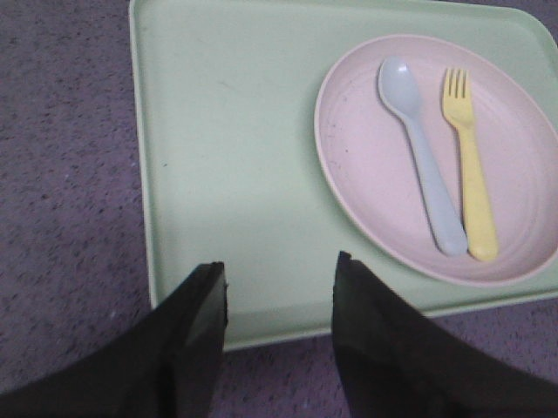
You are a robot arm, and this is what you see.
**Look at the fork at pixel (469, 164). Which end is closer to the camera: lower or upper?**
lower

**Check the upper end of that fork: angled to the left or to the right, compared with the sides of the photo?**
left

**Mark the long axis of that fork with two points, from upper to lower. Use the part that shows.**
(453, 67) and (485, 260)

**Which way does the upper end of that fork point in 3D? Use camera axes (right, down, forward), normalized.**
(0.05, -0.92, 0.40)

